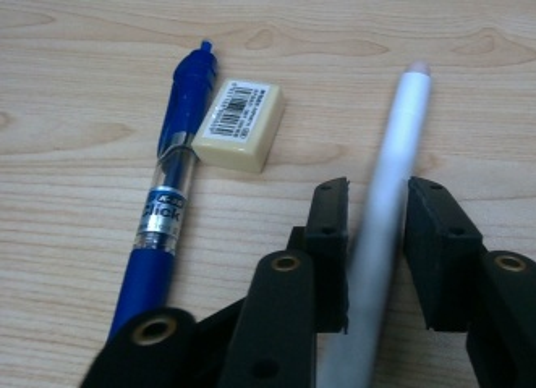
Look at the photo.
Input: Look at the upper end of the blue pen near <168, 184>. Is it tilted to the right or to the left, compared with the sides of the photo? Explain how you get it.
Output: Ends: upper <202, 39>; lower <134, 337>
Result: to the right
